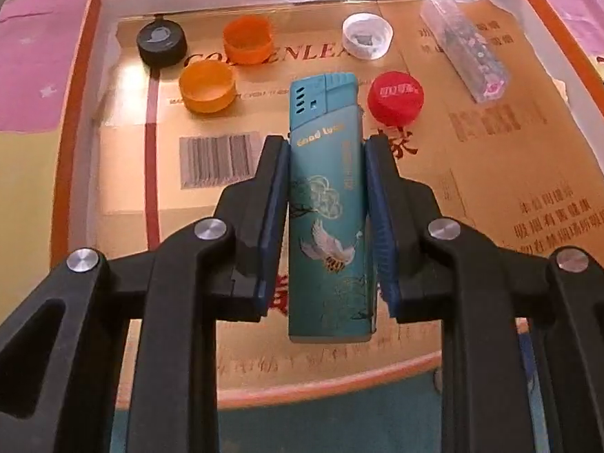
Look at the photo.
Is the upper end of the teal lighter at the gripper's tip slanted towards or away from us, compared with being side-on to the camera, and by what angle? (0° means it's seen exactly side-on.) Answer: 15° away
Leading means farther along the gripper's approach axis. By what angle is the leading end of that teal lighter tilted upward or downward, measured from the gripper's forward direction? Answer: 38° up
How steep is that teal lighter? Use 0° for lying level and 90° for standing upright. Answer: 8°
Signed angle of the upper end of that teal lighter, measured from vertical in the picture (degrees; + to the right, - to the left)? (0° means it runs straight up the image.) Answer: -5
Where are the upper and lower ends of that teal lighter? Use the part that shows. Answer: [317, 73] and [339, 342]
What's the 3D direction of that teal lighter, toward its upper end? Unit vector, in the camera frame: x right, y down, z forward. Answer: (-0.05, -0.98, 0.20)
